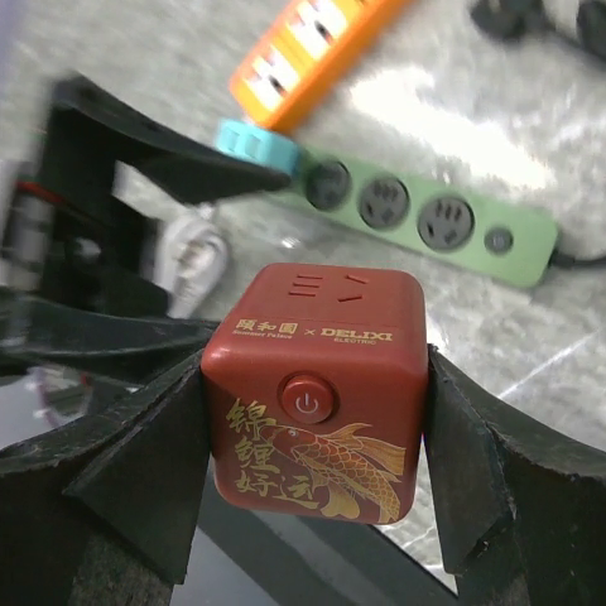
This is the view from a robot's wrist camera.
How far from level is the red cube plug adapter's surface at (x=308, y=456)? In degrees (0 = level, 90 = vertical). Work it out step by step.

Normal (right, down, forward): (-0.17, 0.43, -0.89)
Up: (-0.50, 0.05, -0.87)
Result: 29°

